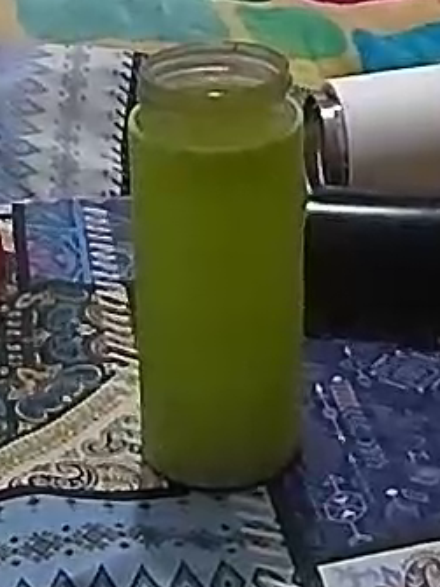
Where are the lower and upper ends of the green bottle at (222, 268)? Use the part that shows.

(221, 488) and (221, 45)

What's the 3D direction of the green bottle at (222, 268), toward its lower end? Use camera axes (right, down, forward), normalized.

(0.01, 0.86, 0.52)

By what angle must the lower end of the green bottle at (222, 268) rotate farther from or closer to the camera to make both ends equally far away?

turn it 31° closer to the camera

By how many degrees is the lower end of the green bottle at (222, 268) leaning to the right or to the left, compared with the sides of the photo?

0°

